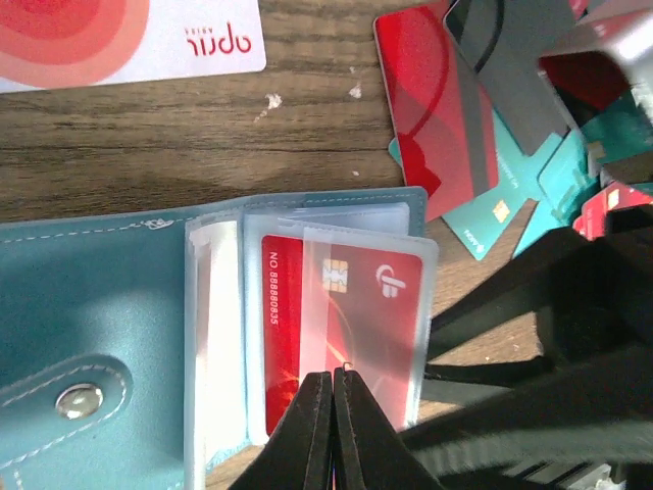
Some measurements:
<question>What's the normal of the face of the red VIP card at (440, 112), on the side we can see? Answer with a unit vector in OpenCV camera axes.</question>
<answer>x=0.44, y=0.26, z=-0.86</answer>
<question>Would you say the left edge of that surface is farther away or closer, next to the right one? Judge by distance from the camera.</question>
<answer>closer</answer>
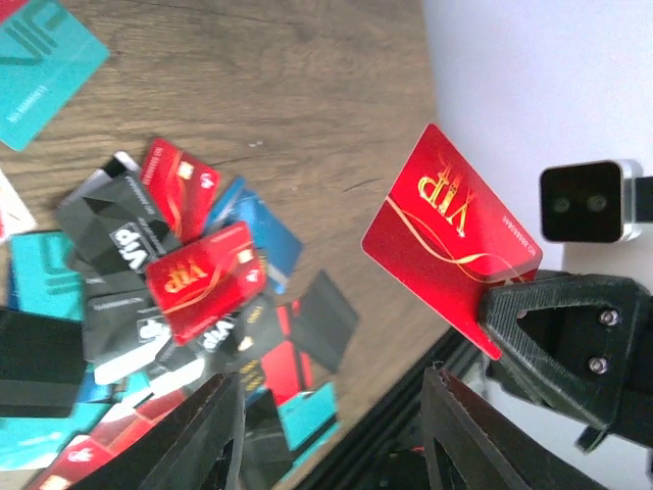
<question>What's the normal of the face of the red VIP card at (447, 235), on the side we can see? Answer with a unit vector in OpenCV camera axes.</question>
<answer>x=0.48, y=0.05, z=-0.87</answer>
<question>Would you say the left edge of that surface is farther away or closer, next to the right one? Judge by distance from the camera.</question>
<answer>closer</answer>
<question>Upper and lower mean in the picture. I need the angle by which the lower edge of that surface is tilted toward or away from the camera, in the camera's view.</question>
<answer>away by 3 degrees</answer>
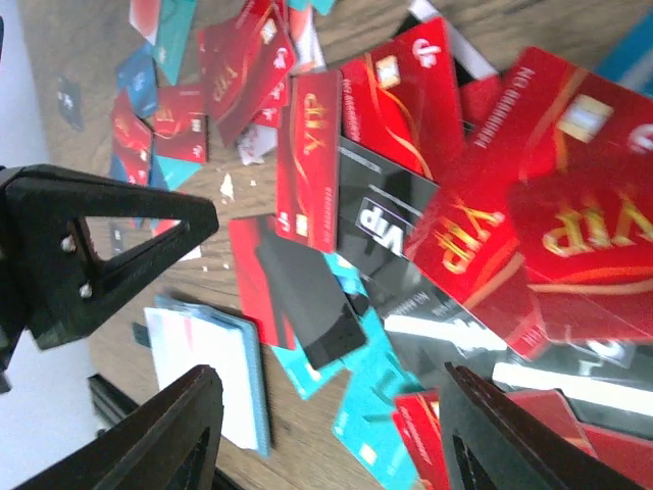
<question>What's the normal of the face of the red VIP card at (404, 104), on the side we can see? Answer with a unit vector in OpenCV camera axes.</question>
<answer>x=-0.69, y=0.18, z=-0.70</answer>
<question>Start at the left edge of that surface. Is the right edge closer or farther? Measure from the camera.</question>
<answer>closer</answer>
